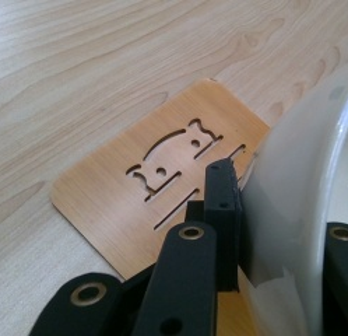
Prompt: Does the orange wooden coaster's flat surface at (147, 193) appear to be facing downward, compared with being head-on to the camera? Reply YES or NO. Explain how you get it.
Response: Normal (right, down, forward): [0.15, -0.44, -0.88]
Result: NO

